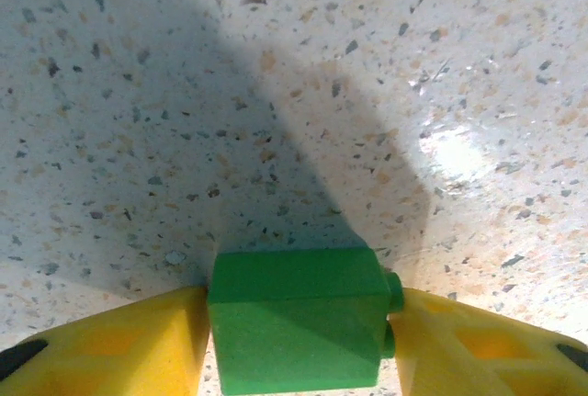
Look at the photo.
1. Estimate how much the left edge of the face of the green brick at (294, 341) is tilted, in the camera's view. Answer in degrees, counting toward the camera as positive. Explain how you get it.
Normal (right, down, forward): (0.07, 0.48, -0.87)
Result: 6
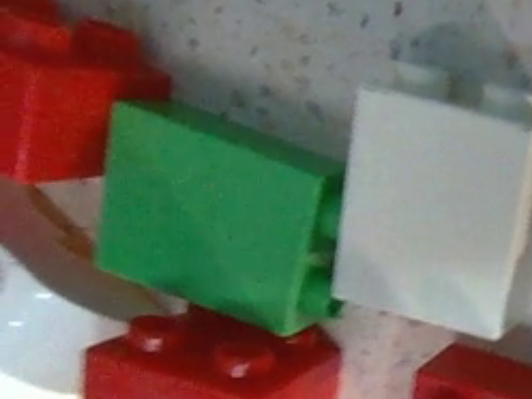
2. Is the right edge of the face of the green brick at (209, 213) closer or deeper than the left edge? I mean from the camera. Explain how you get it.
Normal (right, down, forward): (-0.50, 0.11, -0.86)
Result: Closer.
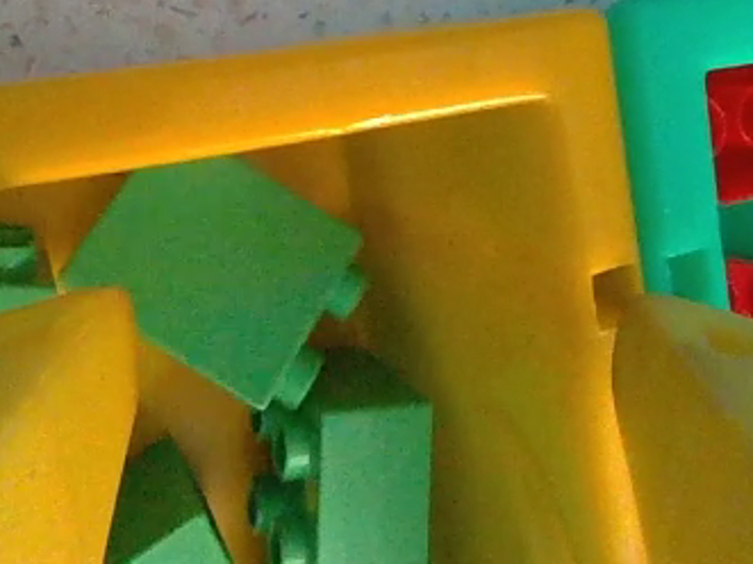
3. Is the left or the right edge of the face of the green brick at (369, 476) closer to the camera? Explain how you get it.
Normal (right, down, forward): (0.33, 0.22, -0.92)
Result: The left edge.
